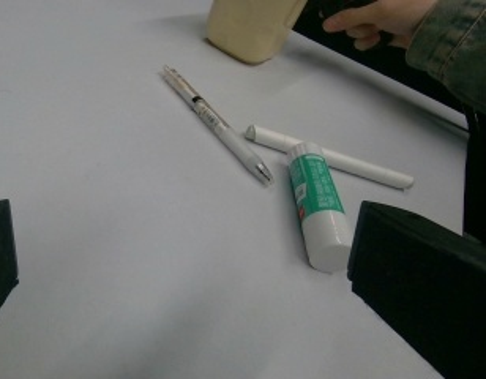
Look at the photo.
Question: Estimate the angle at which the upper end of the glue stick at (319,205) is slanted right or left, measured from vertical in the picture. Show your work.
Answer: Ends: upper (303,142); lower (335,271)
Result: Left by 14°.

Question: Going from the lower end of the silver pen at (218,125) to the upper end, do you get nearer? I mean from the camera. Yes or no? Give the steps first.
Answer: Ends: upper (164,68); lower (271,182)
Axis, lower to upper (right, down, forward): [-0.59, -0.71, 0.38]
Result: No.

